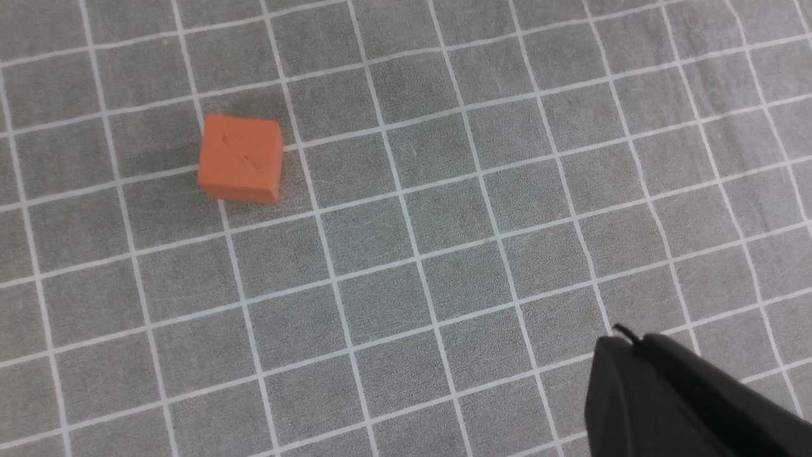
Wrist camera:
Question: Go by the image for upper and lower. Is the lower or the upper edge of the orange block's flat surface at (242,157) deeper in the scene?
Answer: upper

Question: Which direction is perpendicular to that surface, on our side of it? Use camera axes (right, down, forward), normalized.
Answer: x=0.20, y=-0.16, z=-0.97

